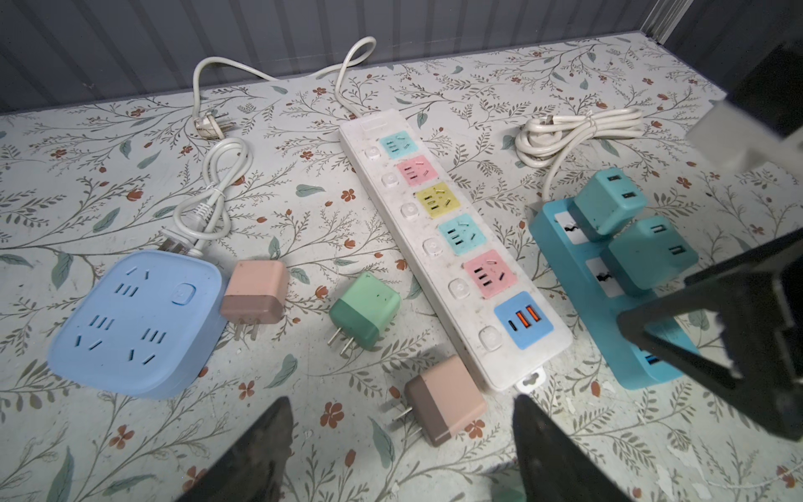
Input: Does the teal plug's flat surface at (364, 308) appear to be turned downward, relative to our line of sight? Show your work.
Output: Normal (right, down, forward): [0.06, -0.54, -0.84]
Result: no
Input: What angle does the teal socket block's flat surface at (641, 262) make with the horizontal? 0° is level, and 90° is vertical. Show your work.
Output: Normal (right, down, forward): [-0.94, 0.11, -0.32]
Up: [0.02, -0.52, -0.85]
Result: 79 degrees
